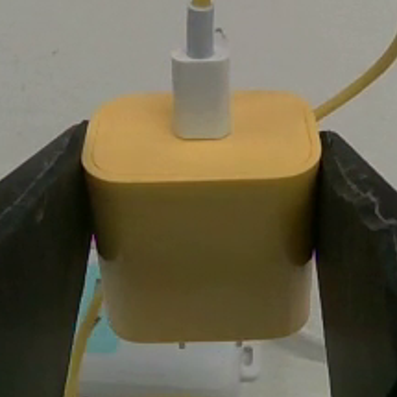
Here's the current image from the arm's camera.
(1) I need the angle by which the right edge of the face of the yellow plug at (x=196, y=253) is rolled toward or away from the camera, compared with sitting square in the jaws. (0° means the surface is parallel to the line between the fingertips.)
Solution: 1° away.
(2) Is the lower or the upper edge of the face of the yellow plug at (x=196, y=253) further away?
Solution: Lower.
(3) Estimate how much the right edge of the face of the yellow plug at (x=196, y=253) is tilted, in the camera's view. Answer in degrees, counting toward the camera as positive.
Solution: 2
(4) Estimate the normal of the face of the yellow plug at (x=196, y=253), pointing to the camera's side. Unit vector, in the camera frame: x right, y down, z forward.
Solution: x=-0.03, y=0.66, z=-0.75
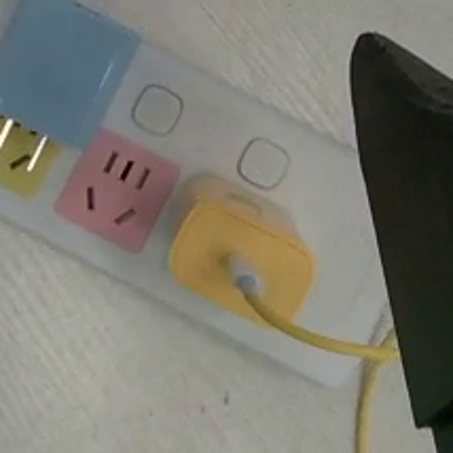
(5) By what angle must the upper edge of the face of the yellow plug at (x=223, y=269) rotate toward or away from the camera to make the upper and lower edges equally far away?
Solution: Turn it 14° away from the camera.
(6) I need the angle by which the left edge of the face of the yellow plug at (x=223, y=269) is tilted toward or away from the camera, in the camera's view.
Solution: 3° toward.
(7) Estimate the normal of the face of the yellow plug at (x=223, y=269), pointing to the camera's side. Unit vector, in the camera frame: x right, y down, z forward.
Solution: x=0.05, y=0.20, z=-0.98
